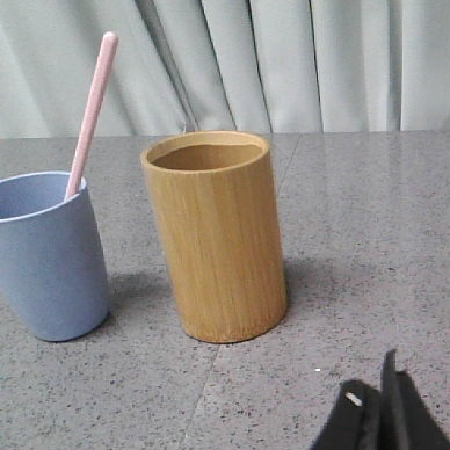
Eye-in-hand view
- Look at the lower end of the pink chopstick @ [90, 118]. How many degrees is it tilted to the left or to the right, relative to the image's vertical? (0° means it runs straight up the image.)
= 14° to the left
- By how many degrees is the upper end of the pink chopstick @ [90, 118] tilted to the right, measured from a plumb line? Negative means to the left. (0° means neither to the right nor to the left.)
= 26
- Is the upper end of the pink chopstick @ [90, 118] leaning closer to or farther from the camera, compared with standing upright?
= Closer to the camera
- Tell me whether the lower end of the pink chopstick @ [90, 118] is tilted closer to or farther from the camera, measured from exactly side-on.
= Farther from the camera
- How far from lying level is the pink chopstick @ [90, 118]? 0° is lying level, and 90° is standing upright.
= 60°
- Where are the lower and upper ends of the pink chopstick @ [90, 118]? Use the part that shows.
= [69, 201] and [112, 33]
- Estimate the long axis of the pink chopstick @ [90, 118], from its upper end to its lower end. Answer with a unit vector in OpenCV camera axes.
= (-0.34, 0.76, 0.56)
